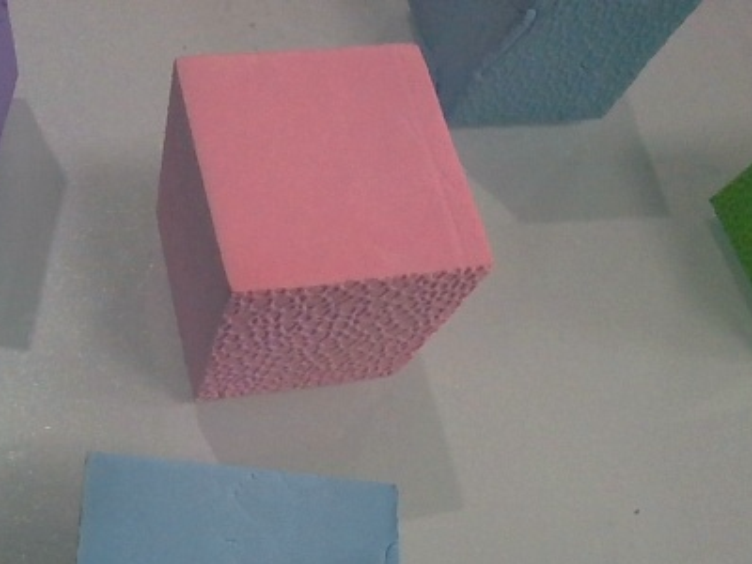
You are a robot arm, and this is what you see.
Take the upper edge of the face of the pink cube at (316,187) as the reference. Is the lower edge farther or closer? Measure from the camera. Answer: Closer
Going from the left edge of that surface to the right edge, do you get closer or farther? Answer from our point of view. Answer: Farther
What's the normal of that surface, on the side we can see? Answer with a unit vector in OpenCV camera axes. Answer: (0.31, -0.51, -0.80)
